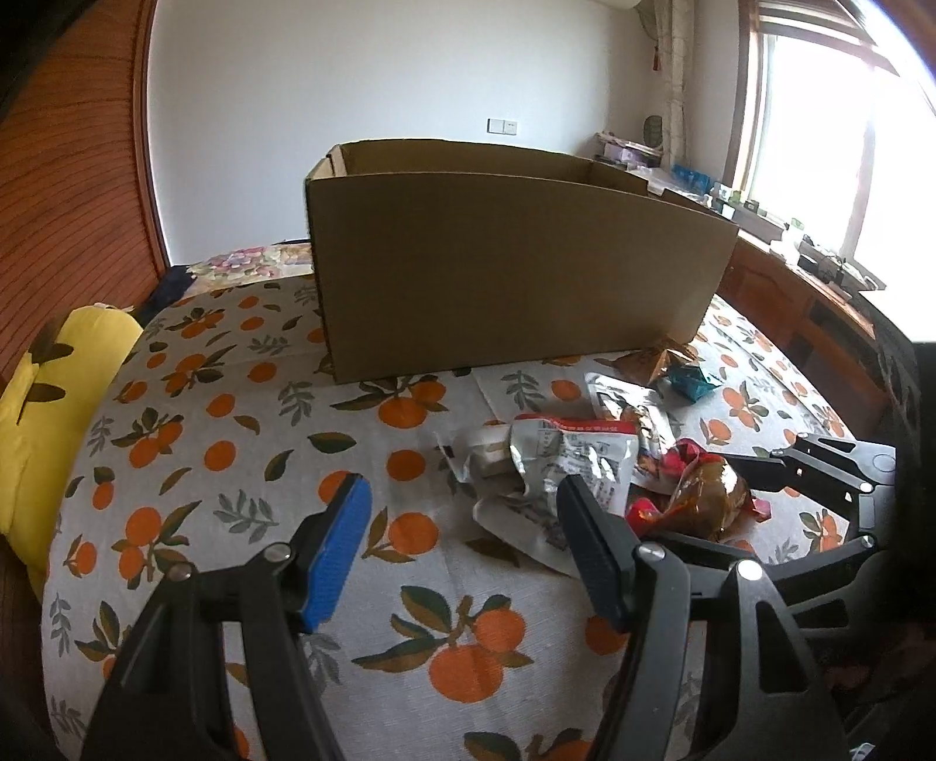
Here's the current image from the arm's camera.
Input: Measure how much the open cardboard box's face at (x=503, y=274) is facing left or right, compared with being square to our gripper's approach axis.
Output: Right by 18 deg
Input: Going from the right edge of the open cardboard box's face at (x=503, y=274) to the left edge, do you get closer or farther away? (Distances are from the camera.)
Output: Closer
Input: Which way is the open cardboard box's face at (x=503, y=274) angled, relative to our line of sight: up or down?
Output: Down
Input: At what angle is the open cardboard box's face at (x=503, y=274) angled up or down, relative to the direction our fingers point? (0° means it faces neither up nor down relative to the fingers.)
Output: Down by 32 deg
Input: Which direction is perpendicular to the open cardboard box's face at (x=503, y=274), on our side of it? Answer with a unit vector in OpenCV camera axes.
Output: (0.27, 0.69, -0.67)
